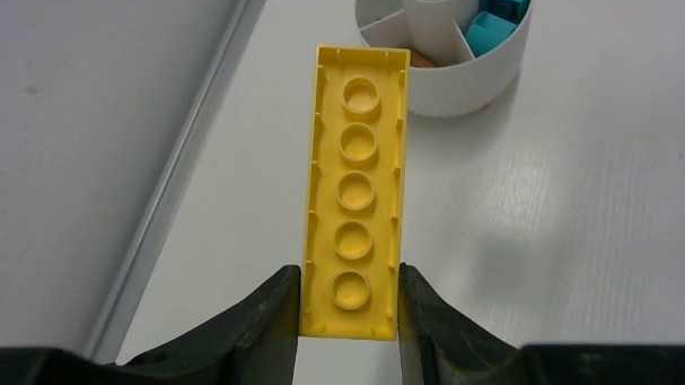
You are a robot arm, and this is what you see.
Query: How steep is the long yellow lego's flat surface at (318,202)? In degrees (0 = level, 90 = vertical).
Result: 20 degrees
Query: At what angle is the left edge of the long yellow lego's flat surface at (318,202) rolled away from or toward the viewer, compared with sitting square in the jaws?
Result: 2 degrees toward
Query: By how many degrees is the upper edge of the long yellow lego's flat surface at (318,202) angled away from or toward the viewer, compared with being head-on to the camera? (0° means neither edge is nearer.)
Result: 8 degrees away
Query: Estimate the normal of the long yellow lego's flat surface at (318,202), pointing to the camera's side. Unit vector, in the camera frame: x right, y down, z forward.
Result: (-0.01, -0.17, -0.99)
